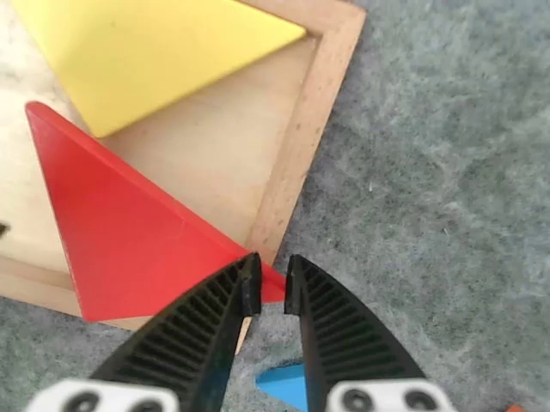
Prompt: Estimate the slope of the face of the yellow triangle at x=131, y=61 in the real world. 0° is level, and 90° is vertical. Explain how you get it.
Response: Normal (right, down, forward): x=0.02, y=0.29, z=-0.96
Up: x=-0.01, y=0.30, z=-0.95
Result: 2°.

